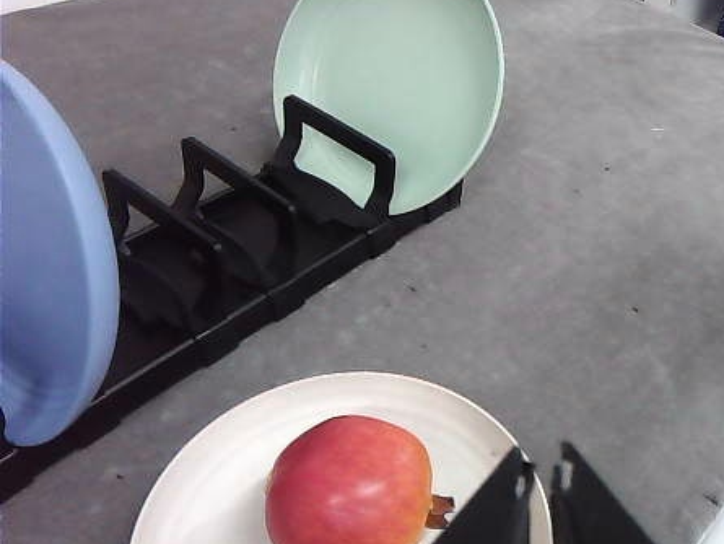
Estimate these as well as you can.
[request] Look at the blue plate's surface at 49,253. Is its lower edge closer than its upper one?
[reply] No.
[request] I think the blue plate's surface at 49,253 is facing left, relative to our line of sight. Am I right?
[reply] Yes.
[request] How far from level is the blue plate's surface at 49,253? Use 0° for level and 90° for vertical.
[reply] 77 degrees.
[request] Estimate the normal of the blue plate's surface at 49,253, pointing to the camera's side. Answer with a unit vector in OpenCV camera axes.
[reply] (-0.78, 0.22, -0.58)
